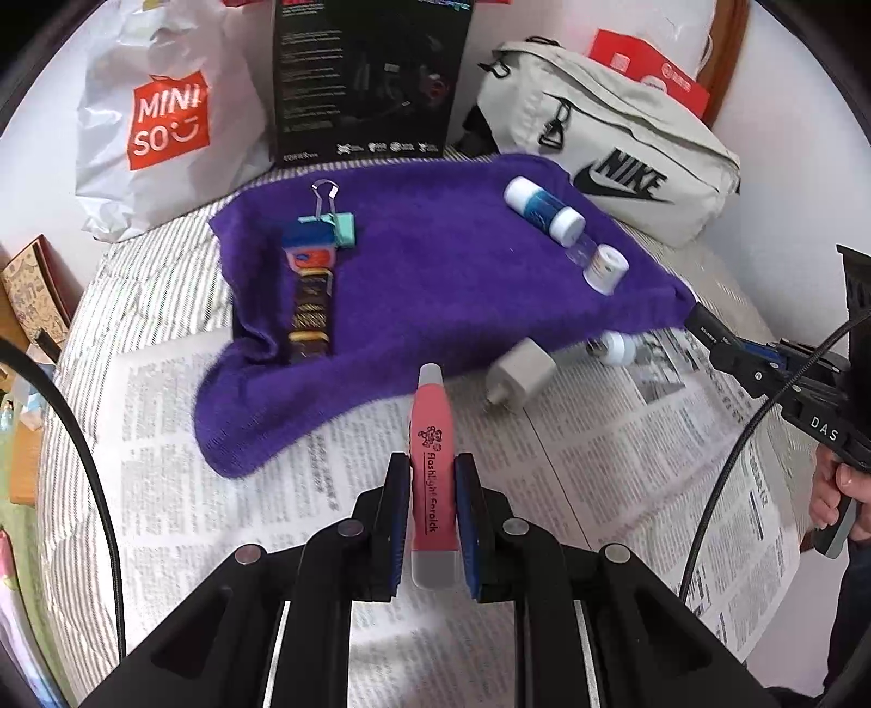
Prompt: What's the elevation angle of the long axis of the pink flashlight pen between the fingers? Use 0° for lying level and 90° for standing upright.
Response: 1 degree

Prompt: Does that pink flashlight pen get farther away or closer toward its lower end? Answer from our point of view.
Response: Closer

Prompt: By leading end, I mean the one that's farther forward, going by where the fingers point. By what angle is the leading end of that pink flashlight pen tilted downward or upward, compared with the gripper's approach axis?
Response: 46 degrees up

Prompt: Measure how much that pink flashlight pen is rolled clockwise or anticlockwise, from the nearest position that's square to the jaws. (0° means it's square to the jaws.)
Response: 3 degrees anticlockwise

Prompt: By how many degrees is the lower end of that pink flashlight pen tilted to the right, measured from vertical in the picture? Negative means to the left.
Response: 2

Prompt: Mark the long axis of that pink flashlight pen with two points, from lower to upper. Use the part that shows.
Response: x=437, y=588 and x=428, y=363

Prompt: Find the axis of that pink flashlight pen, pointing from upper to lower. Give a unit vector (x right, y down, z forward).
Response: [0.04, 0.84, -0.54]

